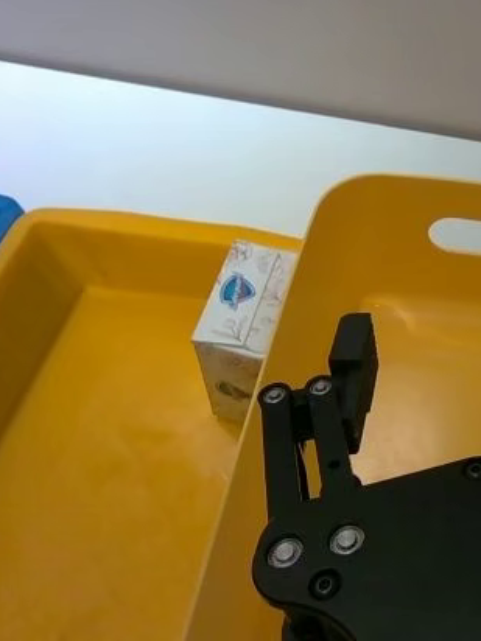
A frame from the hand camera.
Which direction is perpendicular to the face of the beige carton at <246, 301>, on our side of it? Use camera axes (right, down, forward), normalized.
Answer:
[-0.10, -0.45, -0.89]
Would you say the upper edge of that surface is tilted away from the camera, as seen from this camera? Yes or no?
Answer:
Yes
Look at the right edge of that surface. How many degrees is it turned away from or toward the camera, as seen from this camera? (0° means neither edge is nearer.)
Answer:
Toward by 6 degrees
